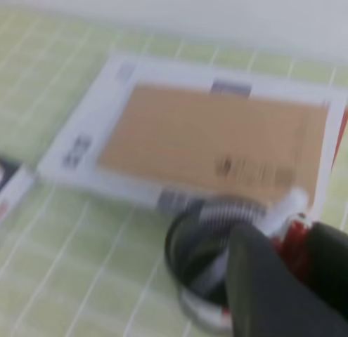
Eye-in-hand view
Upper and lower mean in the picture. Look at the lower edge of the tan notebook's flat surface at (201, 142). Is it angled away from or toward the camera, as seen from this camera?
Toward.
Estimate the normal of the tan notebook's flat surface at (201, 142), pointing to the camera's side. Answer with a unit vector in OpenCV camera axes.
[-0.03, -0.62, -0.79]
